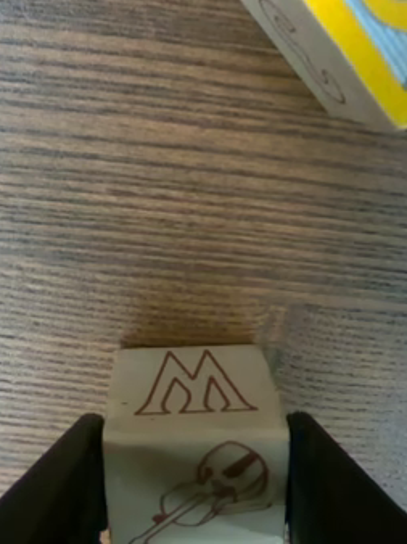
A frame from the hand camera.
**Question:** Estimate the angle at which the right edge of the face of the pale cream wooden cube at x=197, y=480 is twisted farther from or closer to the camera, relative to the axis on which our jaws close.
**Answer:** farther from the camera by 2 degrees

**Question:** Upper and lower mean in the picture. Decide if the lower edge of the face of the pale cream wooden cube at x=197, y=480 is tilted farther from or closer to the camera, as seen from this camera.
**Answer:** farther from the camera

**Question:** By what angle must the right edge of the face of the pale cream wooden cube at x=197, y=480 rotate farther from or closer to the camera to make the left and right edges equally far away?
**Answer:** turn it closer to the camera by 2 degrees

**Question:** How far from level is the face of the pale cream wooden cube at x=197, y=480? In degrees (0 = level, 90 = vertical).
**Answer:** 4 degrees

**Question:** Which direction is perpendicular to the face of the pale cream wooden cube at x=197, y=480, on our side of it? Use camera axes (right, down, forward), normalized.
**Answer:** [0.04, 0.28, -0.96]

